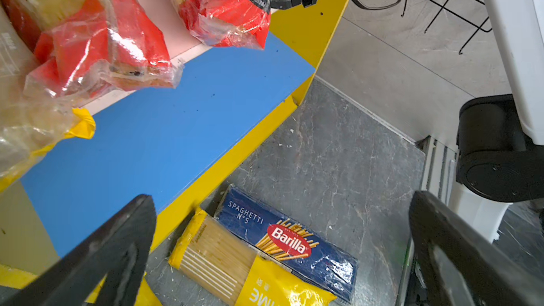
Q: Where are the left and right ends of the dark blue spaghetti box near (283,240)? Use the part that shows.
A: (221,202) and (355,283)
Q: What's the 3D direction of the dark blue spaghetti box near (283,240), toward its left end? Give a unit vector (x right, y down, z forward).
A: x=-0.89, y=-0.45, z=0.03
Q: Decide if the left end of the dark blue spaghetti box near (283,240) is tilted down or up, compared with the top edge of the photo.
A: Up
